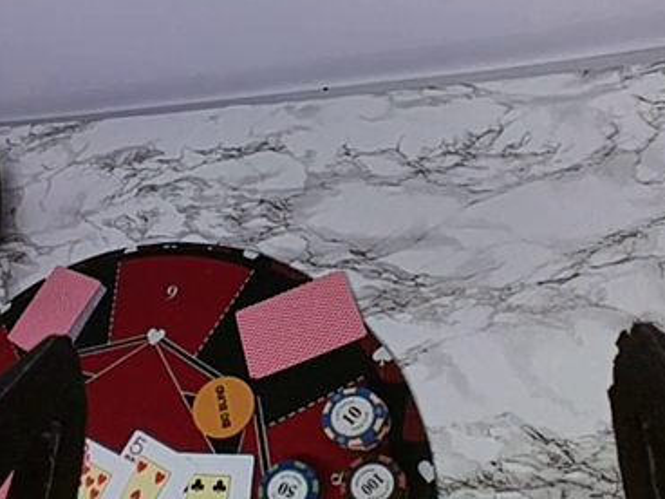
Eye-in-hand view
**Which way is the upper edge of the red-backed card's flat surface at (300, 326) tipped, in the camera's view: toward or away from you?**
away

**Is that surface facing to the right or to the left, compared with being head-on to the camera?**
left

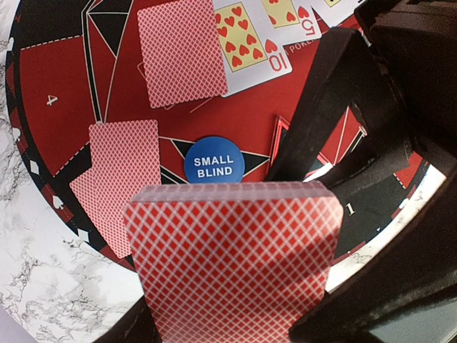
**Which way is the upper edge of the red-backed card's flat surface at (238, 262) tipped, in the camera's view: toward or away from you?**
toward

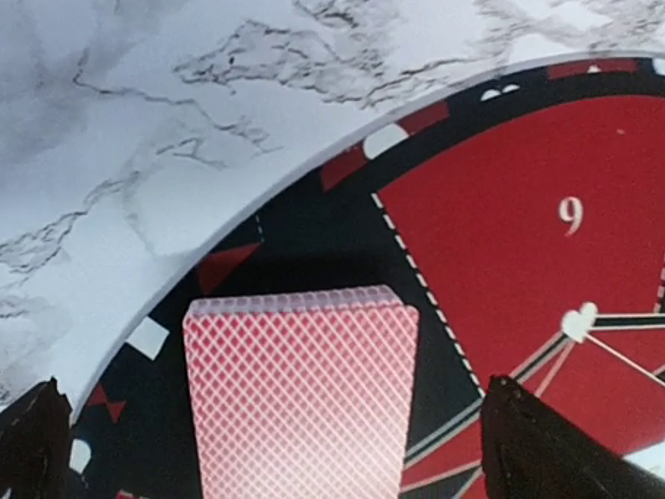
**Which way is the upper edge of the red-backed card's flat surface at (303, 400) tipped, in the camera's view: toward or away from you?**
toward

